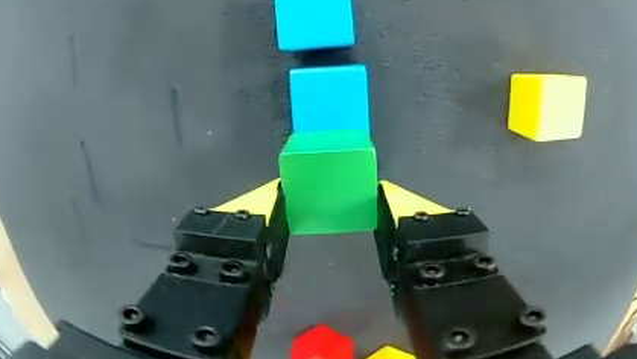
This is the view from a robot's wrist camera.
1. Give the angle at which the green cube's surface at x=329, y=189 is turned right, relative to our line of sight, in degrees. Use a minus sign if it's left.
-3
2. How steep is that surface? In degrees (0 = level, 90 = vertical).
1°.
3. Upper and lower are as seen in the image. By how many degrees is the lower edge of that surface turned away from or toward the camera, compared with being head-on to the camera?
23° away.
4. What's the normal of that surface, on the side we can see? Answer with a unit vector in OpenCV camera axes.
(-0.08, 0.36, -0.93)
